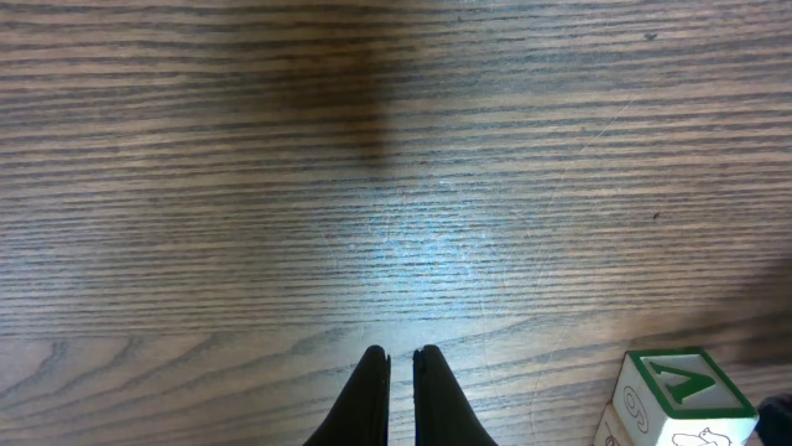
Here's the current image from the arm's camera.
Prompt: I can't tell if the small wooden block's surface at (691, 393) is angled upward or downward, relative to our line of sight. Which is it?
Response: upward

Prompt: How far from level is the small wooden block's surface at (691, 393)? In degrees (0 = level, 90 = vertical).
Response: 89°

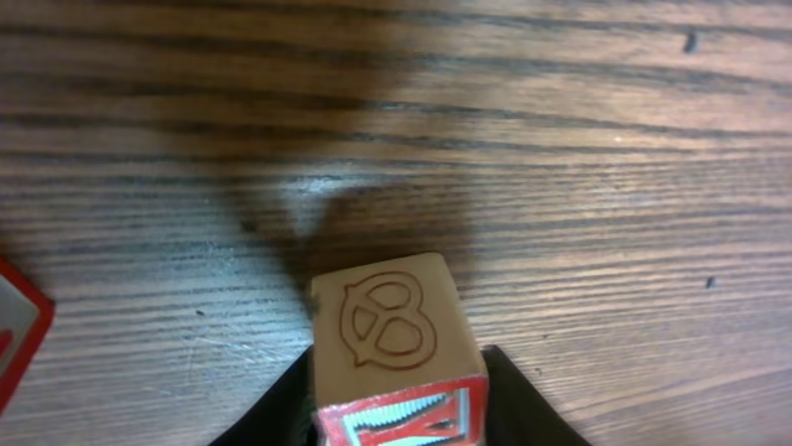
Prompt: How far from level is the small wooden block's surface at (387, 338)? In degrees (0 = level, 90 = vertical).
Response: 84°

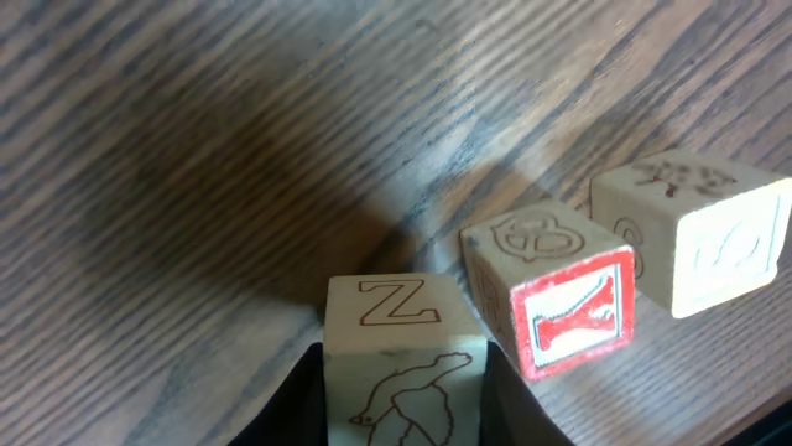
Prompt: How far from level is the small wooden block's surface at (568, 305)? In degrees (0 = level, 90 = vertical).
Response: 2°

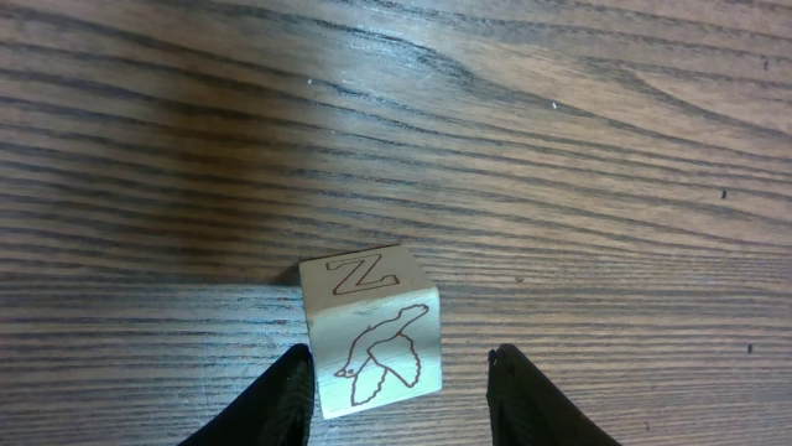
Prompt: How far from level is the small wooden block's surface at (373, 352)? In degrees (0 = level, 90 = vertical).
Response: 2°

